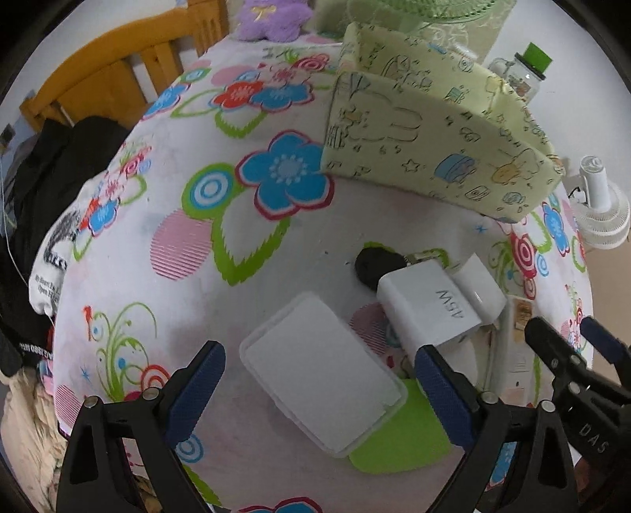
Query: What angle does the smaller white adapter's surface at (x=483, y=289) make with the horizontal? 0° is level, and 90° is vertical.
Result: 2 deg
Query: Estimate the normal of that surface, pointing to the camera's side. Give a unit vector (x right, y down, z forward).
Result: (0.04, -0.32, -0.94)
